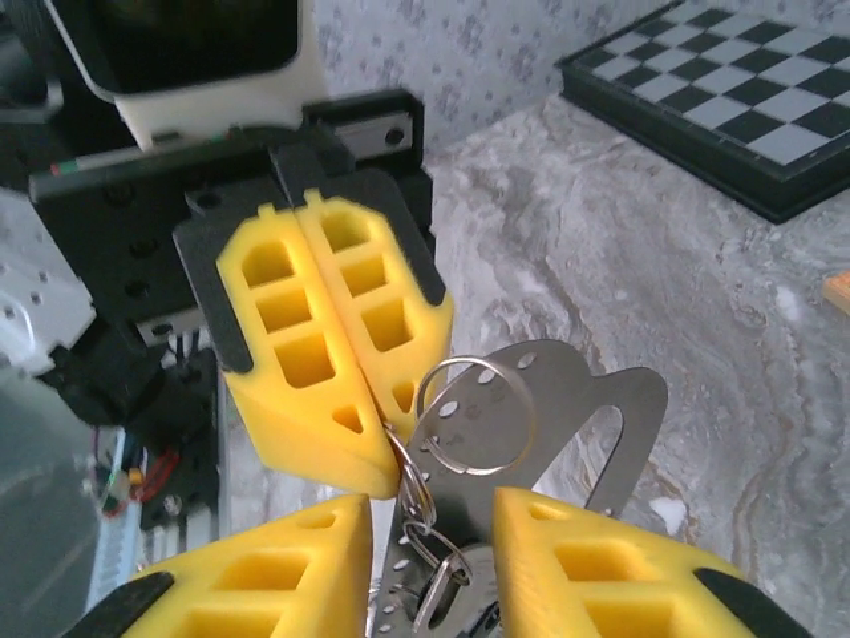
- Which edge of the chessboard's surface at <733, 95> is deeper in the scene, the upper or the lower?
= upper
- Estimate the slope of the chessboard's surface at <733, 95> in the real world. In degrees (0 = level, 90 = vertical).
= 0°
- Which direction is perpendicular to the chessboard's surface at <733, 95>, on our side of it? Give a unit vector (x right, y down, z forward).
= (-0.35, -0.64, -0.68)
